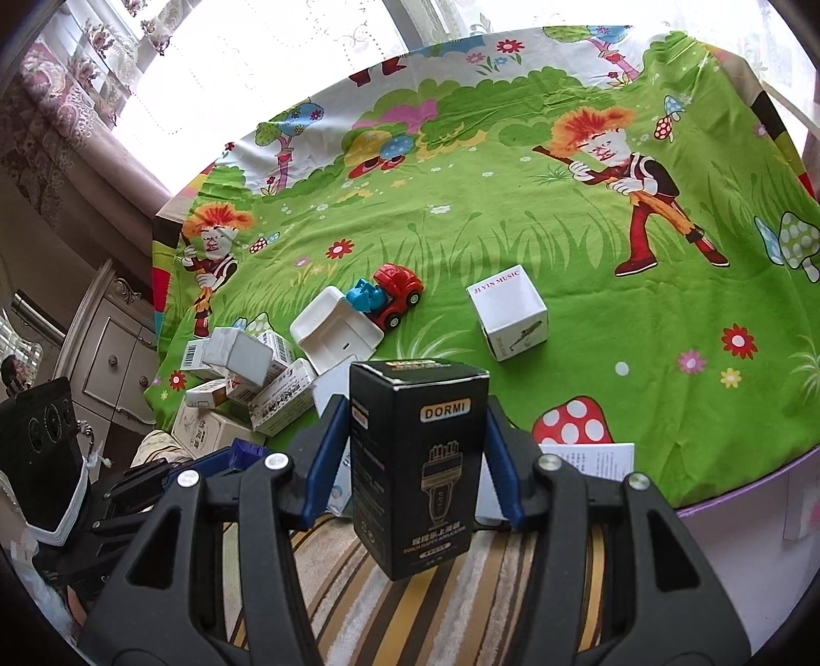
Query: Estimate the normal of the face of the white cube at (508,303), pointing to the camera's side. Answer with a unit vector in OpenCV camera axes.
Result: x=-0.36, y=-0.47, z=-0.81
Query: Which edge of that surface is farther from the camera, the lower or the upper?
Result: the upper edge
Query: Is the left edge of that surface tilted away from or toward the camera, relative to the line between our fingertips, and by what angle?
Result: 21 degrees away from the camera
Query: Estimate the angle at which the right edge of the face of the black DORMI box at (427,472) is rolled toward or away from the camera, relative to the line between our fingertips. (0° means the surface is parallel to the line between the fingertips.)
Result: 28 degrees away from the camera
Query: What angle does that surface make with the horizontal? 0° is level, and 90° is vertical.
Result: 62 degrees
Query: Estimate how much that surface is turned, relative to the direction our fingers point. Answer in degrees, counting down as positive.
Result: -12
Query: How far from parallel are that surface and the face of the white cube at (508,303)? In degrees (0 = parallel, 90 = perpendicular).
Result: 60 degrees
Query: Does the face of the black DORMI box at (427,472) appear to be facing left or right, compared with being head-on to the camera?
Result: right
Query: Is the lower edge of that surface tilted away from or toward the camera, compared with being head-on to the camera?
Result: away from the camera
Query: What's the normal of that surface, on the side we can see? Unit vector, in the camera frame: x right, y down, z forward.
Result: x=0.46, y=0.09, z=-0.88
